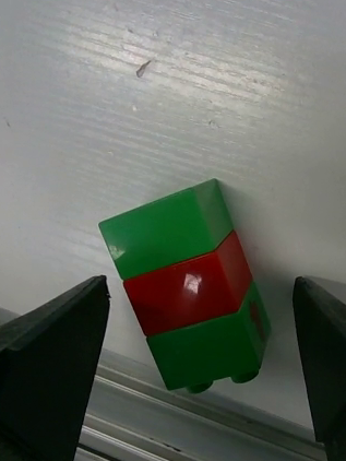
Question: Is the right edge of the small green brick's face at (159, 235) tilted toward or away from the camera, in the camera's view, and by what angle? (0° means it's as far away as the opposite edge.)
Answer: toward by 20°

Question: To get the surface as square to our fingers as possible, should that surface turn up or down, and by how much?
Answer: turn it down by 40°

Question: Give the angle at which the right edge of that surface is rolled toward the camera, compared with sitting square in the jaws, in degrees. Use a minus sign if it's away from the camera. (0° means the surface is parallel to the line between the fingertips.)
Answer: 12

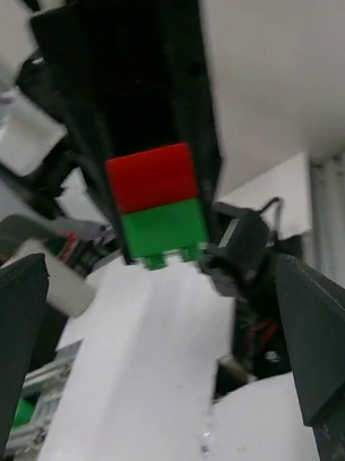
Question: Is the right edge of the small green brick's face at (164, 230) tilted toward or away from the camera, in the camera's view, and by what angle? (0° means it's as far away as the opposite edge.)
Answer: away by 3°

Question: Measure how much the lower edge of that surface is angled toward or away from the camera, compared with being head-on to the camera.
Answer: away by 8°

